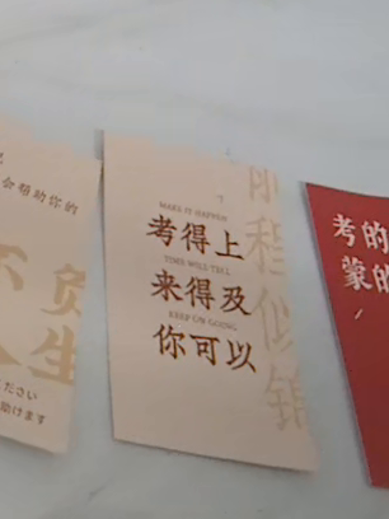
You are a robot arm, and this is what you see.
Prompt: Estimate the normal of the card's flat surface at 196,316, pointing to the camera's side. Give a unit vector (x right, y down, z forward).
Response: (0.54, -0.42, -0.73)

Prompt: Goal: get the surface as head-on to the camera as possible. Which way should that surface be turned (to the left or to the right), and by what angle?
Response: turn it to the left by 36 degrees

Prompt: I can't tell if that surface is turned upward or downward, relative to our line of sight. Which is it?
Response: upward

